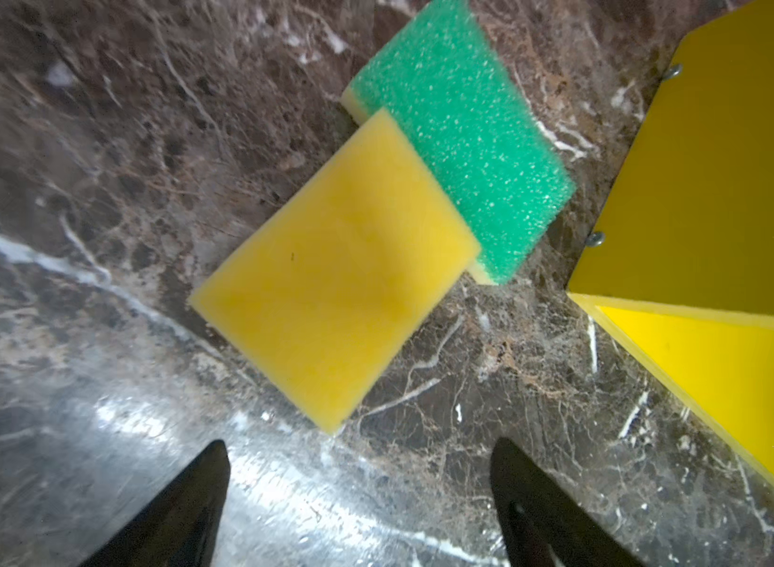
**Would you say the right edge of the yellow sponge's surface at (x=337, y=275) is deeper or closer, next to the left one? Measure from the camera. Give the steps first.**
Normal (right, down, forward): [0.42, 0.04, -0.91]
Result: Deeper.

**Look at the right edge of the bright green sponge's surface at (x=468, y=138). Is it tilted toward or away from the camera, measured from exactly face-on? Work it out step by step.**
Normal (right, down, forward): [0.41, 0.08, -0.91]
Result: Away from the camera.

